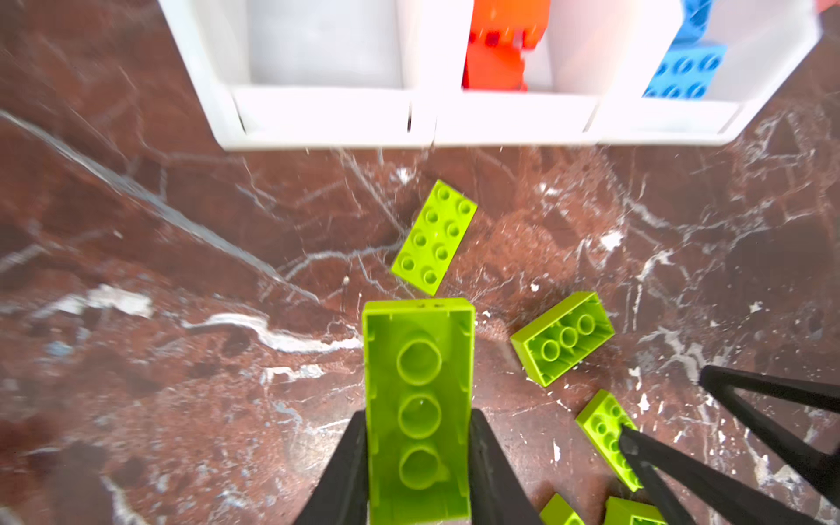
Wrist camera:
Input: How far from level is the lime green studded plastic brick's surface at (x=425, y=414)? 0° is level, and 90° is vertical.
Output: 10°.
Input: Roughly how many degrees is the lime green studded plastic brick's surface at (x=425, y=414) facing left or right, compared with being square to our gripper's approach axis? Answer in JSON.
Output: {"direction": "right", "degrees": 3}
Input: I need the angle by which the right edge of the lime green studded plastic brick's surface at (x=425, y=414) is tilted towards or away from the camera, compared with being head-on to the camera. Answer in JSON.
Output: {"direction": "away", "degrees": 6}
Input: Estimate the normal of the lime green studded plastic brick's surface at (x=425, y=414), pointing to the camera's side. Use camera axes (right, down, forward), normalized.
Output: (0.07, 0.05, -1.00)
